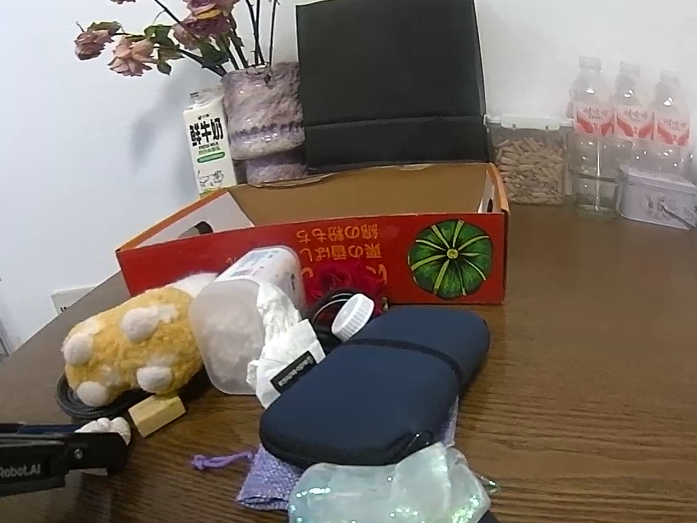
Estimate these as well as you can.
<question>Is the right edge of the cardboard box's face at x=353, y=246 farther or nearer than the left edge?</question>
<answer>nearer</answer>
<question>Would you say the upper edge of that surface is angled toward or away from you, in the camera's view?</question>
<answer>toward me</answer>
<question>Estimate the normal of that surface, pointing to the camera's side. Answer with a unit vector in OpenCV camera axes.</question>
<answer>x=-0.23, y=0.40, z=-0.89</answer>
